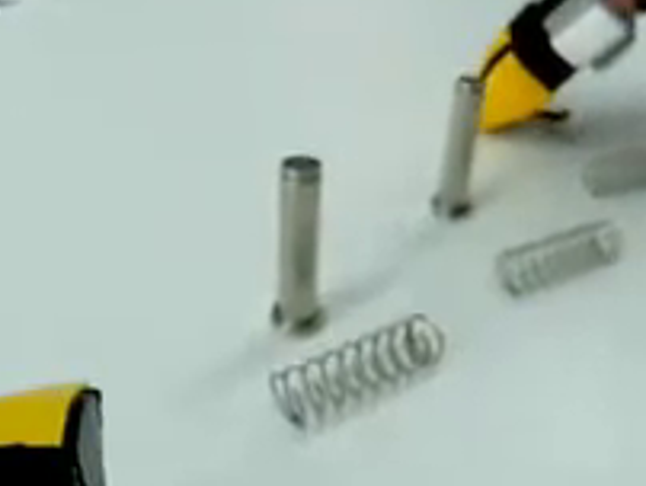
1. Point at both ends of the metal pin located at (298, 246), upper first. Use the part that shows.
(300, 157) and (297, 334)
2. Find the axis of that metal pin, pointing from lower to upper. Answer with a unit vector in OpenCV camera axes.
(0.04, -0.81, -0.59)
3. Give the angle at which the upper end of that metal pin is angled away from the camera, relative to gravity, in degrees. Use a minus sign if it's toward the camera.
0
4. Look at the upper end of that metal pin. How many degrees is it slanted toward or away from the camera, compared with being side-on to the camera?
Toward the camera by 37°.
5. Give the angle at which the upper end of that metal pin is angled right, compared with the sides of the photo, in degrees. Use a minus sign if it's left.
1
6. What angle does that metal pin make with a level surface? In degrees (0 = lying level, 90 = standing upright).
89°.
